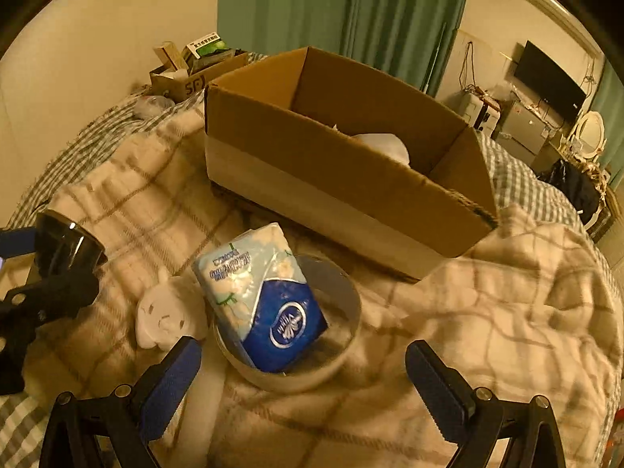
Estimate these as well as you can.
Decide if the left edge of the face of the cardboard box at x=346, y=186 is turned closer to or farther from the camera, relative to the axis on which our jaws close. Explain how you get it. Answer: Normal (right, down, forward): x=-0.34, y=0.70, z=-0.62
Line between the fingertips: x=1.00, y=0.01, z=0.03
Result: Farther from the camera.
